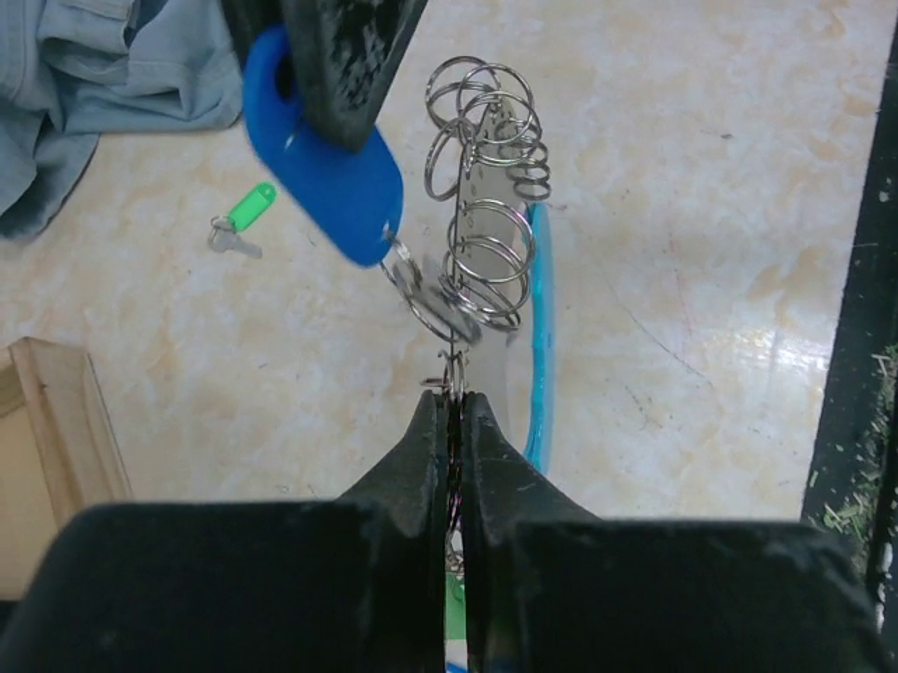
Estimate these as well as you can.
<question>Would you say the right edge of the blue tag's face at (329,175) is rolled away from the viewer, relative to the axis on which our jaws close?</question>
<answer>yes</answer>
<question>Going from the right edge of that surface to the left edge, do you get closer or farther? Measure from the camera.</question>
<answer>closer</answer>
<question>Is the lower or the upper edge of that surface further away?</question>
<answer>the lower edge</answer>
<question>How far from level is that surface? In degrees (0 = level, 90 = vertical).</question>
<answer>85 degrees</answer>
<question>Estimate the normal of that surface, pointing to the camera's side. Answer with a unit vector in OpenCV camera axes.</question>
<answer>x=0.87, y=0.31, z=-0.39</answer>
